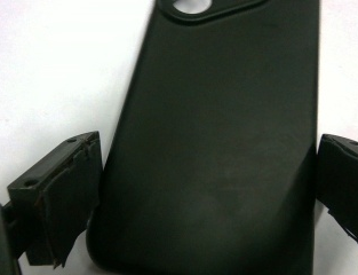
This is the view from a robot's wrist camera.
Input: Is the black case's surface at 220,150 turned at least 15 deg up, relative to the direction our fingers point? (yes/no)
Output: Yes.
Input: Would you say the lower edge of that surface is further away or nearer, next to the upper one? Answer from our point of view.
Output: Nearer.
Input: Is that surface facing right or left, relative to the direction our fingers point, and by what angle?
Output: 0 deg.
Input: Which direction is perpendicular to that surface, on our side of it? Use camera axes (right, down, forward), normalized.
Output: (-0.02, -0.28, -0.96)
